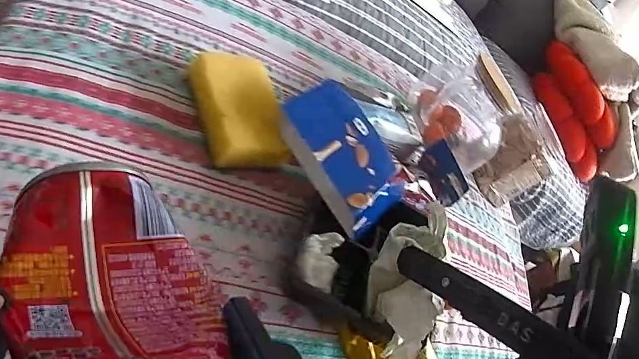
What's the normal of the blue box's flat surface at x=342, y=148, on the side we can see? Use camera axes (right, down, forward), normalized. x=0.54, y=-0.39, z=-0.75
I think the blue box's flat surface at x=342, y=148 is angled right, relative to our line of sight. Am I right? Yes
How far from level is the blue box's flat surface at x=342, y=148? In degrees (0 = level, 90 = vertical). 11 degrees
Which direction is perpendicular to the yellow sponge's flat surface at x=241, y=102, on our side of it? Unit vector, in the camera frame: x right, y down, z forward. x=0.63, y=-0.42, z=-0.66
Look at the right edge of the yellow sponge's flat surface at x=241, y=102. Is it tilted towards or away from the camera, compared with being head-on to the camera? Away from the camera
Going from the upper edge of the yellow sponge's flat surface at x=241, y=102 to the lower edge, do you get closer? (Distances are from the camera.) Yes
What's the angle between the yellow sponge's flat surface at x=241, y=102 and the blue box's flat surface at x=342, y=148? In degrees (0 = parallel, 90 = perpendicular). 8 degrees
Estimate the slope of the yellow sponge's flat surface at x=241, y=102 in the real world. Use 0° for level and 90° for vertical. 4 degrees
